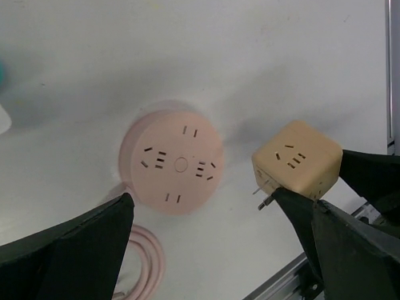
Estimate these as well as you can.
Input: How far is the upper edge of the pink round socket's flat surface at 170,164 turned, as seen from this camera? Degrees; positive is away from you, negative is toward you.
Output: -10
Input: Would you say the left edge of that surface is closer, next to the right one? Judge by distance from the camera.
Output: Yes.
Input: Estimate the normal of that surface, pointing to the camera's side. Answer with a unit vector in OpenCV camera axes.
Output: (0.54, 0.12, -0.83)
